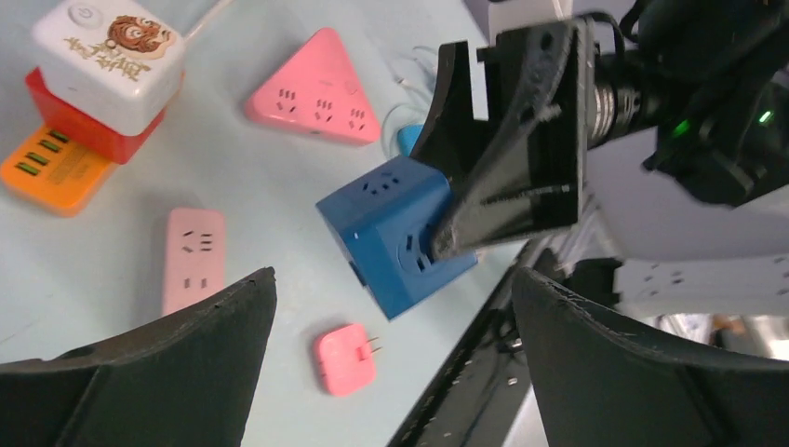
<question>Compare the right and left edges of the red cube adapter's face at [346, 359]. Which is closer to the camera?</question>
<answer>The left edge.</answer>
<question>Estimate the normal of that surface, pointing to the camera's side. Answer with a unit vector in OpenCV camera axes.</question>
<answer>(0.59, -0.21, -0.78)</answer>
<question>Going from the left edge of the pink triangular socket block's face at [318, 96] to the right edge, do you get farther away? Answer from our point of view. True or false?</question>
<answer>True.</answer>
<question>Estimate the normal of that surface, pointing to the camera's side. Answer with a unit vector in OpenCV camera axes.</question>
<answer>(0.57, -0.05, -0.82)</answer>
